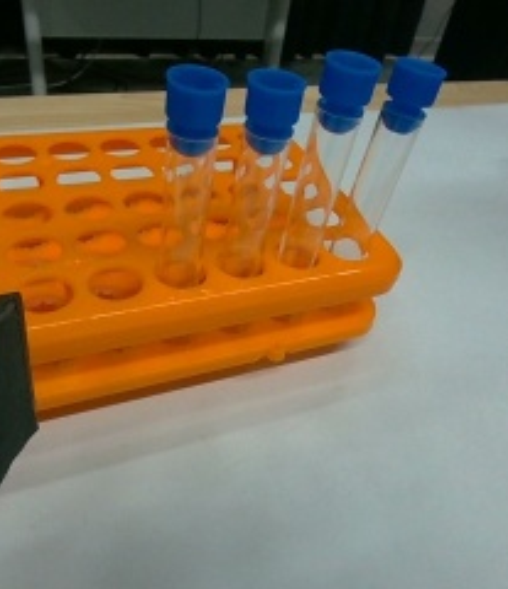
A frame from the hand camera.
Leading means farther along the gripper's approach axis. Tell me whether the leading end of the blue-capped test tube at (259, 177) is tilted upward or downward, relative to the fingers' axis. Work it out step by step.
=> Ends: lower (238, 276); upper (282, 69)
Axis, upper to lower (right, down, forward): [-0.17, 0.66, 0.73]
Fingers: [-0.02, -0.32, 0.95]
Result: down
